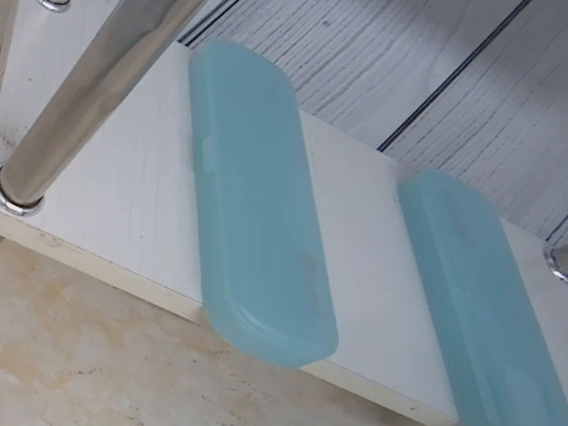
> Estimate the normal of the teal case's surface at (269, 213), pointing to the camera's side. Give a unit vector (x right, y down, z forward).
x=0.69, y=-0.51, z=-0.51
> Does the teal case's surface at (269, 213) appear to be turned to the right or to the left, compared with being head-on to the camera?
to the right
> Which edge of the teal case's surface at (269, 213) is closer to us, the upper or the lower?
the lower edge
